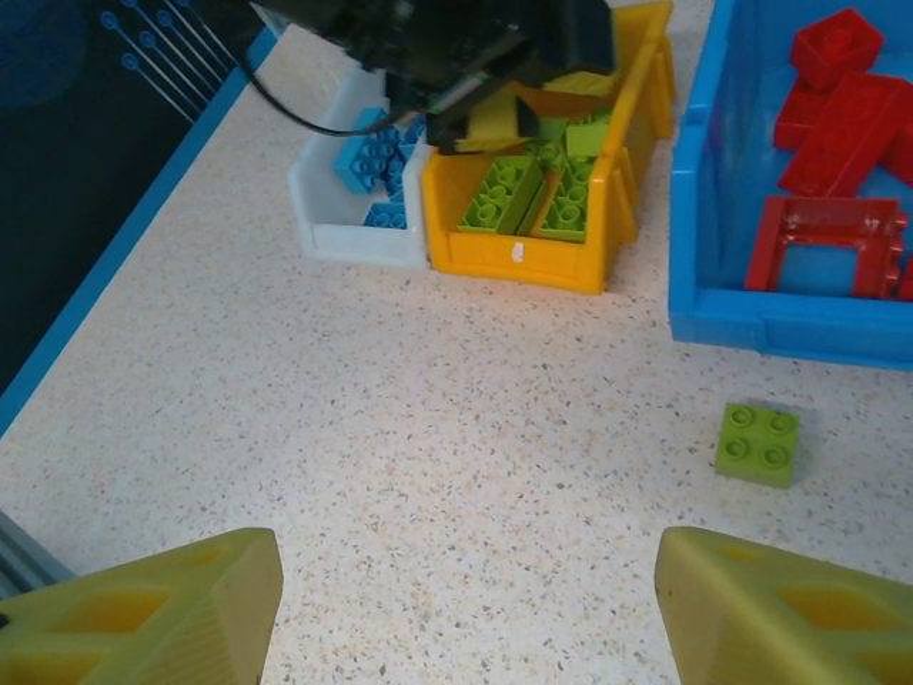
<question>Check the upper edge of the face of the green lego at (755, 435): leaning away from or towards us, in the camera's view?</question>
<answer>away from us</answer>
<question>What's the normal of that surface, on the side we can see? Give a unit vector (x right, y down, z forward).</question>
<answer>x=-0.42, y=-0.47, z=-0.77</answer>
